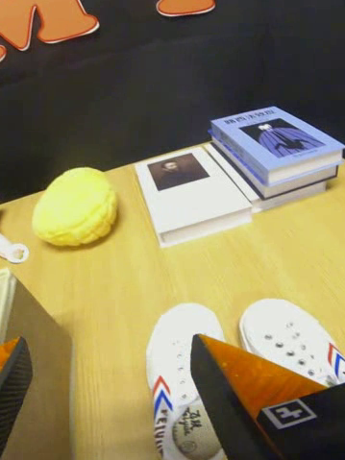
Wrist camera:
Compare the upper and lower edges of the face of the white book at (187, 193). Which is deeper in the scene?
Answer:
Upper
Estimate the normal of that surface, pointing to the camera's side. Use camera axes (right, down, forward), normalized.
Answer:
x=-0.19, y=-0.74, z=-0.65
